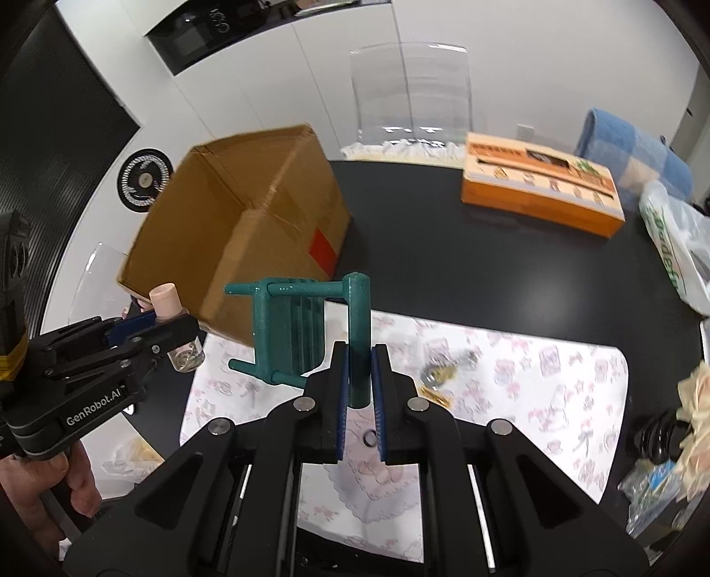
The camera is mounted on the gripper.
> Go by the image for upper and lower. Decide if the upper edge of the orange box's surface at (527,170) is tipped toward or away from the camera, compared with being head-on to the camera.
away
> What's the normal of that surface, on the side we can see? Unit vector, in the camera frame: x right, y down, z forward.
[-0.25, -0.34, -0.91]
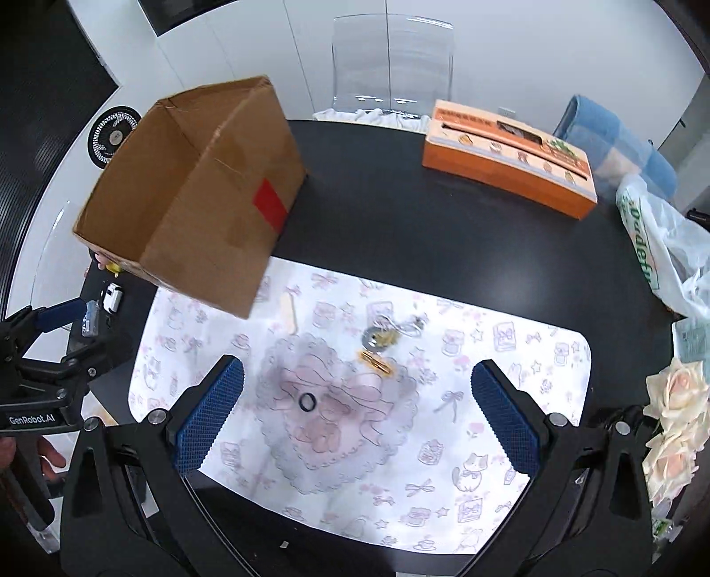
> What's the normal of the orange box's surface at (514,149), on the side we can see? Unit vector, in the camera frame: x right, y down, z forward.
[-0.12, -0.27, -0.96]
